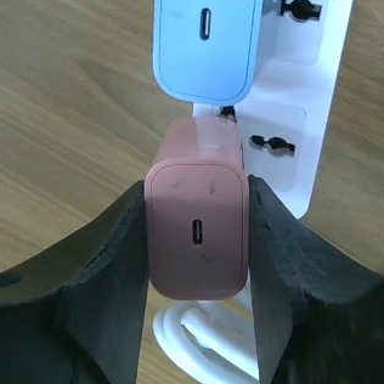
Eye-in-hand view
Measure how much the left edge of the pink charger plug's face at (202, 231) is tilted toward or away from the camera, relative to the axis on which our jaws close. Away from the camera by 2 degrees
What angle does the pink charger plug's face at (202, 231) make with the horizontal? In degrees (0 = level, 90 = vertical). 16 degrees
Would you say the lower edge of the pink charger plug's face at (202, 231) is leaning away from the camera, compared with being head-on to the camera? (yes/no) Yes
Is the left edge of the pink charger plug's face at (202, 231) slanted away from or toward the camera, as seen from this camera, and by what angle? Away from the camera by 4 degrees
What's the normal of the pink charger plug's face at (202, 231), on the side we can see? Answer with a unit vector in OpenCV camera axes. (-0.08, 0.40, -0.91)
